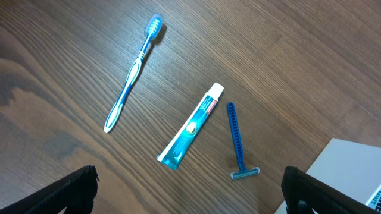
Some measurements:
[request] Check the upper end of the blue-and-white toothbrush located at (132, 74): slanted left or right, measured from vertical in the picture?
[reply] Right.
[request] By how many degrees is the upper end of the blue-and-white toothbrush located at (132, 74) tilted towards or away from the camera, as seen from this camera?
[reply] 5° towards the camera.
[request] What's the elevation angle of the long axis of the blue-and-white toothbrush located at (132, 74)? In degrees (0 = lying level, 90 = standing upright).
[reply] 7°.
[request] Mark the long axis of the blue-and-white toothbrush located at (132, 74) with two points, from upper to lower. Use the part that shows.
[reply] (159, 15) and (106, 132)
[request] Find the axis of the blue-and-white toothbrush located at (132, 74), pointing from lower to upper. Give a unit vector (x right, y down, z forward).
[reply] [0.44, -0.89, -0.10]
